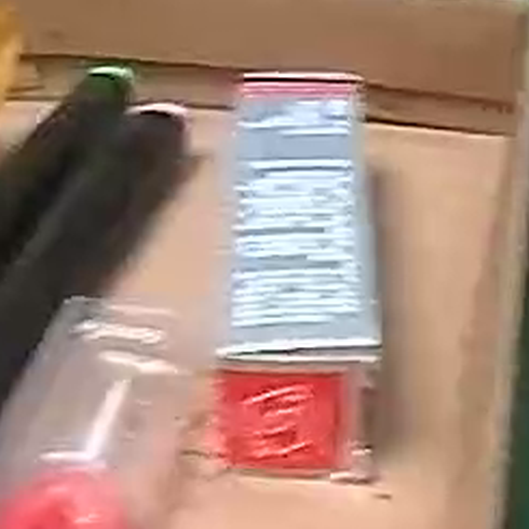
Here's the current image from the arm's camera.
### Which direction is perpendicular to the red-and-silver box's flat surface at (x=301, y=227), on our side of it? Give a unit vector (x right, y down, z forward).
[-0.05, -0.80, -0.60]

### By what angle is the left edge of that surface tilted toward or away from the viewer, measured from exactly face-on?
3 degrees away

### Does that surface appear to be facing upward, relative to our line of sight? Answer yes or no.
yes

